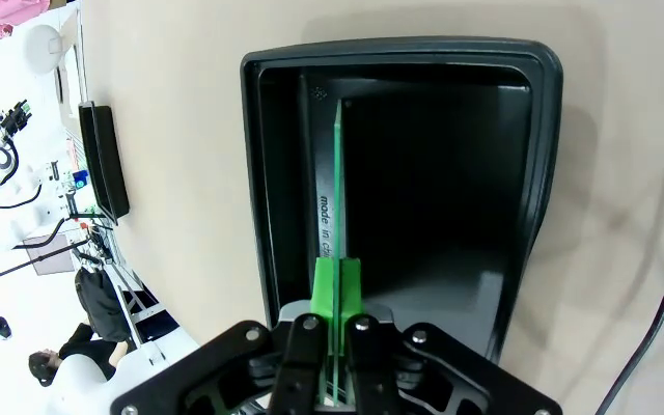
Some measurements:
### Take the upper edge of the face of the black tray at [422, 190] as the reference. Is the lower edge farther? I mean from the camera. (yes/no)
Yes.

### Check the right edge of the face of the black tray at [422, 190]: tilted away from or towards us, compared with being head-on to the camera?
Towards us.

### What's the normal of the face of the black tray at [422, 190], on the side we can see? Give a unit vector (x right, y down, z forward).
x=-0.66, y=0.31, z=-0.68

